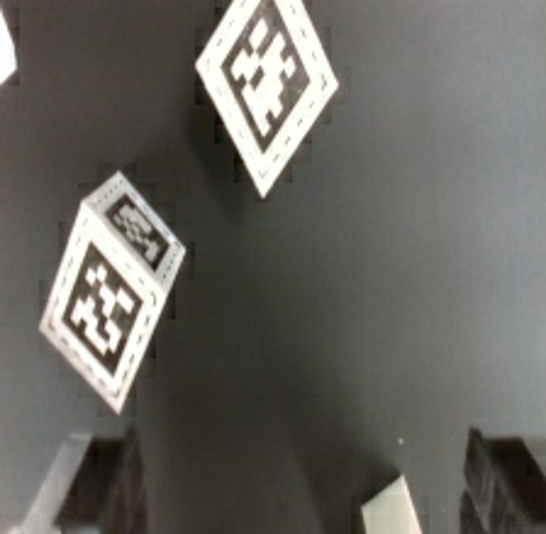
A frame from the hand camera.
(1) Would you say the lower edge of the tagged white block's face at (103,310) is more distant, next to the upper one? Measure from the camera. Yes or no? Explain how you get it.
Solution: Normal (right, down, forward): x=-0.01, y=0.28, z=-0.96
Result: Yes
